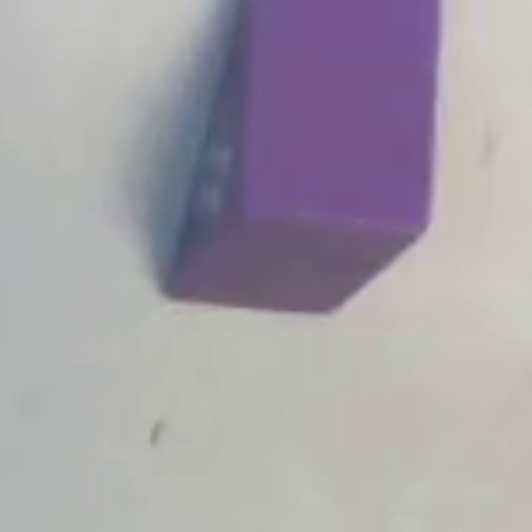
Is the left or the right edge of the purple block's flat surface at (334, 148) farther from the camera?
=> right
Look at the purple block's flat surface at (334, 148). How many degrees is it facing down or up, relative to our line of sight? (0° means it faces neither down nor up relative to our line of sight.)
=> 23 degrees up
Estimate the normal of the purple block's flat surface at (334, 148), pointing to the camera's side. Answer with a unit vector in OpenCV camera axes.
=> x=0.18, y=-0.33, z=-0.93
